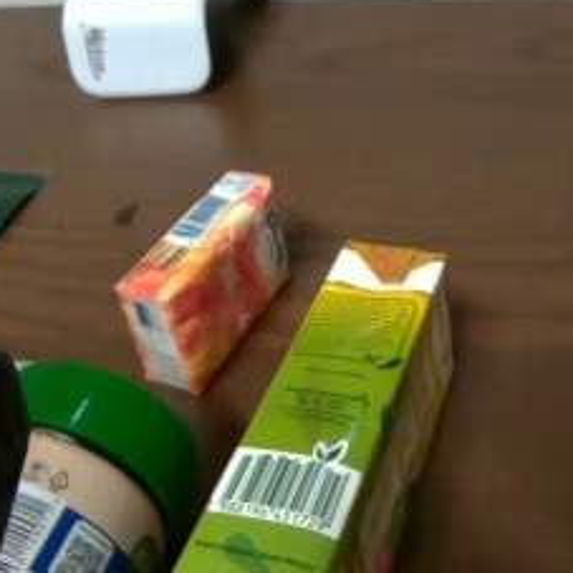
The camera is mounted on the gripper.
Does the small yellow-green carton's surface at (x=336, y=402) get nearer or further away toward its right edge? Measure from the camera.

nearer

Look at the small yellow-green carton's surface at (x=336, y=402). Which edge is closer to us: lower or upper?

lower

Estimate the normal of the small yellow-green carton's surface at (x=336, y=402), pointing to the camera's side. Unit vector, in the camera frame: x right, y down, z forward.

(-0.15, -0.73, -0.66)

